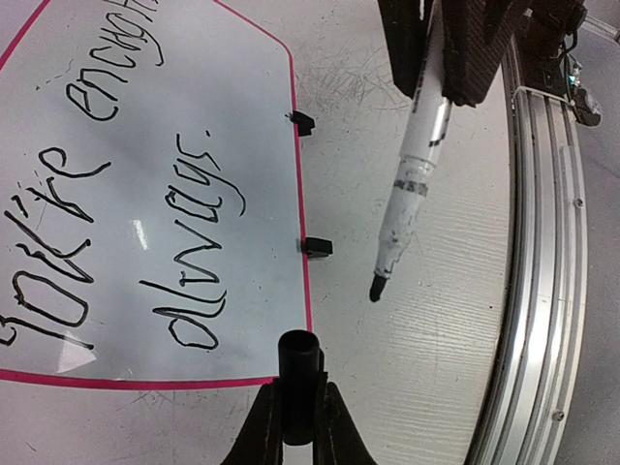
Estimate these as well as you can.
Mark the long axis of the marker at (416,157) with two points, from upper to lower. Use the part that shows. (444,9) and (375,302)
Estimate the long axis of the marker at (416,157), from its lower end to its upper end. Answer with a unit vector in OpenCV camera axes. (0.25, -0.96, -0.14)
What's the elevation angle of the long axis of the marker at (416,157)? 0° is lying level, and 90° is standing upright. 25°.
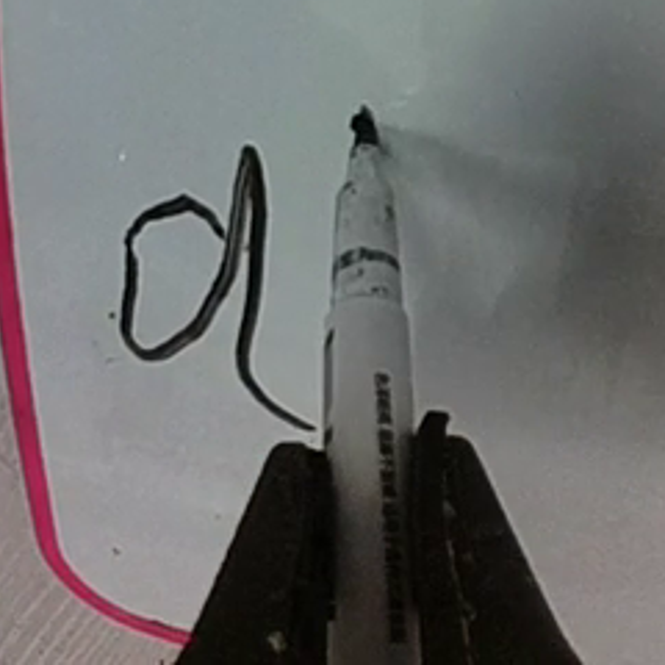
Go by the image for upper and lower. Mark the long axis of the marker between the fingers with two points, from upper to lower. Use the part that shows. (363,109) and (369,664)
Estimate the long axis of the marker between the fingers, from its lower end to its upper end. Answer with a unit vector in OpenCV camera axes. (0.02, -0.74, 0.68)
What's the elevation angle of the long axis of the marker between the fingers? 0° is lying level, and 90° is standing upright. 27°.
